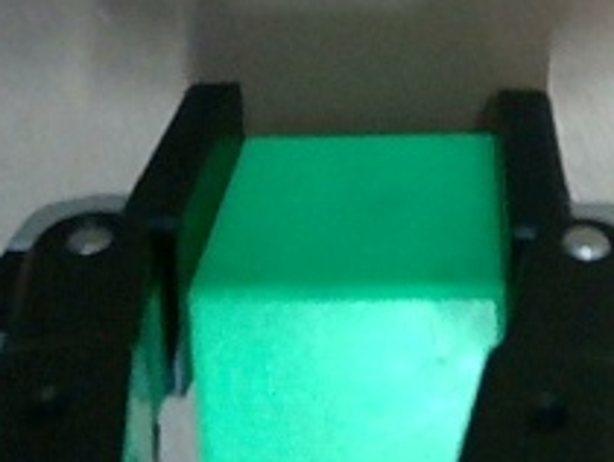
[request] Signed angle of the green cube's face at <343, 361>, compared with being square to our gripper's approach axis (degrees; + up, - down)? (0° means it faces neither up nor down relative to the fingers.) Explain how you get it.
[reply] Normal (right, down, forward): (-0.07, 0.57, -0.82)
Fingers: (0.11, -0.45, 0.88)
Result: -8
